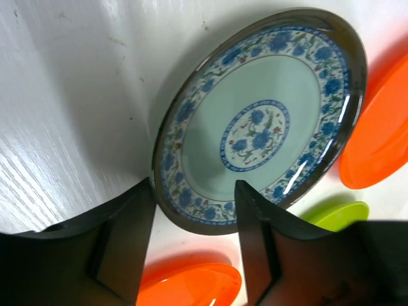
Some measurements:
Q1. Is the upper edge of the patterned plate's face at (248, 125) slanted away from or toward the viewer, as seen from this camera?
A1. toward

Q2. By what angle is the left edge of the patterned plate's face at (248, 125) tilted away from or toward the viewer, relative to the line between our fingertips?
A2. toward by 25°

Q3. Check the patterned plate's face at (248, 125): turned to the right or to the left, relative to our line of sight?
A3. right

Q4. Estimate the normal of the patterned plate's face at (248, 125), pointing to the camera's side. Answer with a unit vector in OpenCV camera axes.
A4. x=0.41, y=0.55, z=-0.73

